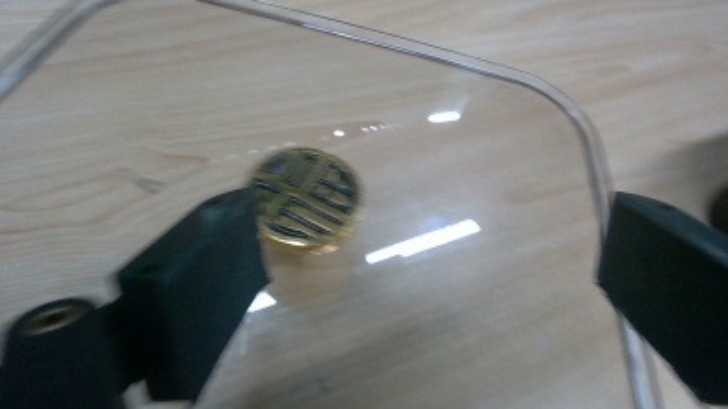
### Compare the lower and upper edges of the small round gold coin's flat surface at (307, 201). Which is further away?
the upper edge

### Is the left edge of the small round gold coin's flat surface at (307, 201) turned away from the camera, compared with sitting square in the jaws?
no

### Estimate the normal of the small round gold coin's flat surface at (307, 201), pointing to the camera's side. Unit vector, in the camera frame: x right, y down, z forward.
(0.15, -0.51, -0.85)

